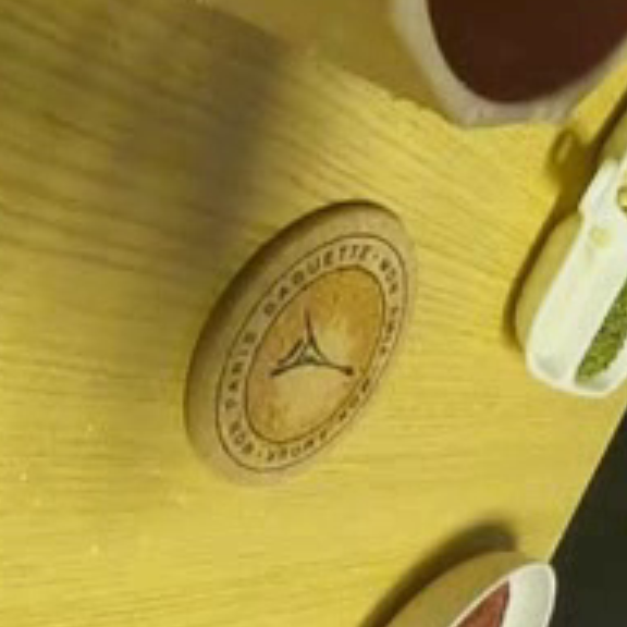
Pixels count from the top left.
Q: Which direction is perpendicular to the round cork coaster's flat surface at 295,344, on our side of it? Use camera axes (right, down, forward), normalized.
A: (0.72, 0.35, -0.60)
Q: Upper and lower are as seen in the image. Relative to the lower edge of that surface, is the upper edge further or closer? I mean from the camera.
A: Closer.
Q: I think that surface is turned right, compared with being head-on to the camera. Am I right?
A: Yes.
